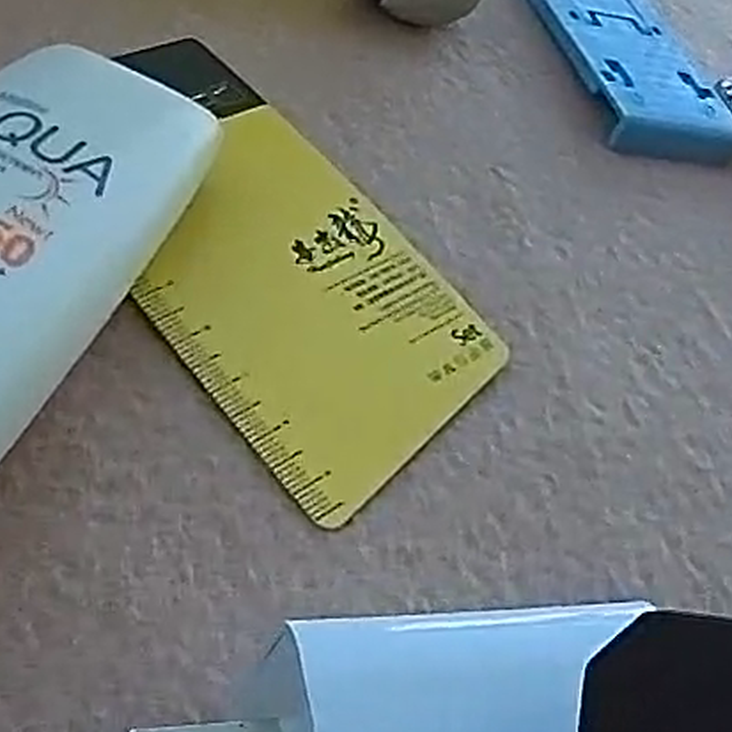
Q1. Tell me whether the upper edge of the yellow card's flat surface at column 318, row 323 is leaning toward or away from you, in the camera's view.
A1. Away

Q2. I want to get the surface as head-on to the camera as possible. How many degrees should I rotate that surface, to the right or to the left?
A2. Turn it left by 19 deg

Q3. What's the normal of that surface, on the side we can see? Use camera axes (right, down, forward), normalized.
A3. x=0.30, y=-0.55, z=-0.78

